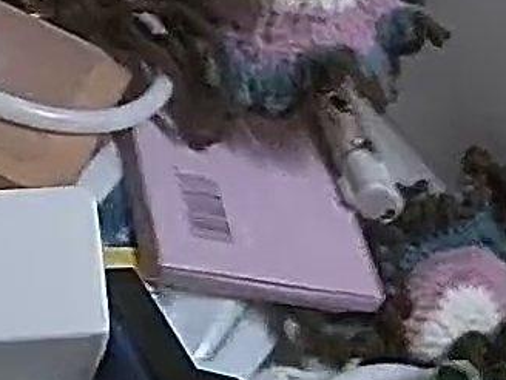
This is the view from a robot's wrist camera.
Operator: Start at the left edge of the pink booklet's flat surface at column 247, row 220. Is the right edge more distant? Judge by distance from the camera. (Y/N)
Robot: Y
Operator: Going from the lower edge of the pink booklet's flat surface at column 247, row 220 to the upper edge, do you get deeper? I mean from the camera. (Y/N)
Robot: Y
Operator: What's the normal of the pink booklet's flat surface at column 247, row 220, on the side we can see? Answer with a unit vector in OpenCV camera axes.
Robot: x=0.48, y=-0.65, z=-0.59
